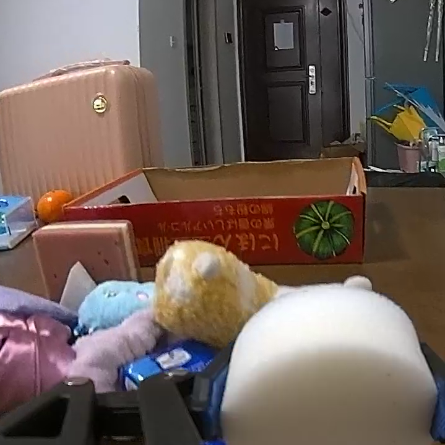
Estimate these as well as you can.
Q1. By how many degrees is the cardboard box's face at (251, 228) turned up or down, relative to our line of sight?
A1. 21° down

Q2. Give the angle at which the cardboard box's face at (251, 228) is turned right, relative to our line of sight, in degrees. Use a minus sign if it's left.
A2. -10

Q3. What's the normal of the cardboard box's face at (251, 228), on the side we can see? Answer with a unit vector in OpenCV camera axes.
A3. x=-0.23, y=0.34, z=-0.91

